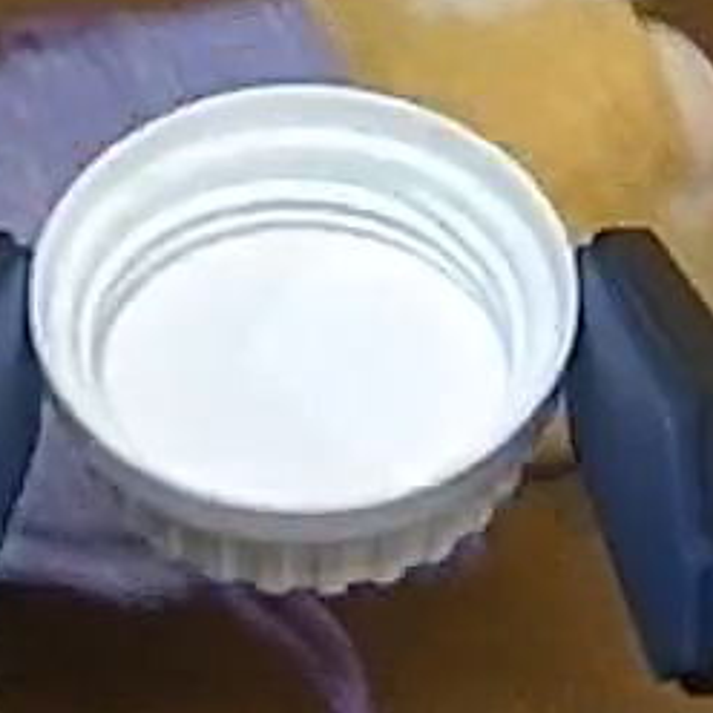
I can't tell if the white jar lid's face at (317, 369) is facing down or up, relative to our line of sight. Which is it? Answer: up
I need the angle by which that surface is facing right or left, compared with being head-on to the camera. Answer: 1 degree right
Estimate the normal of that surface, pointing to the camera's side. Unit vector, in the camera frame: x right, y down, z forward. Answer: (0.03, -0.53, -0.85)
